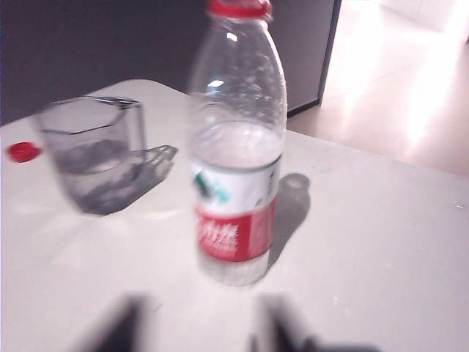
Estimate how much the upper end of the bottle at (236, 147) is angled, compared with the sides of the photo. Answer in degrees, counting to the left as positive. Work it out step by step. Ends: upper (237, 0); lower (236, 284)
Result: 0
